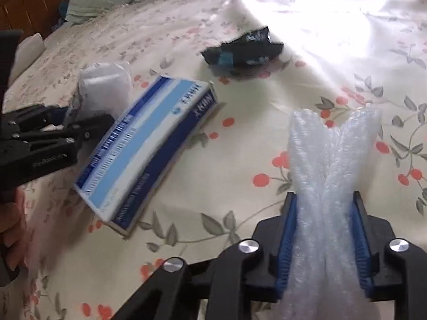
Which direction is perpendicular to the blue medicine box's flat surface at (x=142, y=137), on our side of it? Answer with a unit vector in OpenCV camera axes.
[-0.33, -0.57, -0.75]
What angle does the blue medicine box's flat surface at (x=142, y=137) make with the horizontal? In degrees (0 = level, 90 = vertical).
2 deg
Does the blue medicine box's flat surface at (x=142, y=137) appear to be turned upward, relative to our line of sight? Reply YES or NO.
YES
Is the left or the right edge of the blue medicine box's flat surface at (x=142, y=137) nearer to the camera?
The right edge
